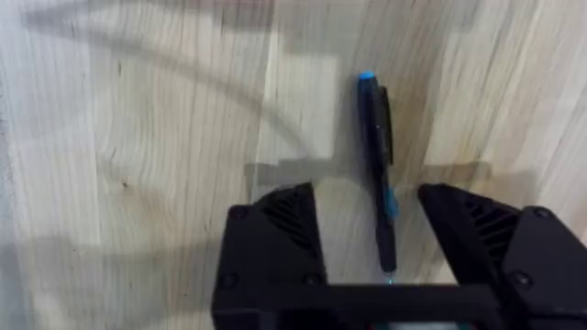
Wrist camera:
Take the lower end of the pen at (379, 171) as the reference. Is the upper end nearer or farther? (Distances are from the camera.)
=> nearer
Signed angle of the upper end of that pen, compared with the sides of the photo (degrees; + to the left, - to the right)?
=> 5
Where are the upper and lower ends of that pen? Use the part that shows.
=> (370, 71) and (389, 273)
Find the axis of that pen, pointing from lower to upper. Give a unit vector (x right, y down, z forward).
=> x=-0.18, y=-0.92, z=-0.35
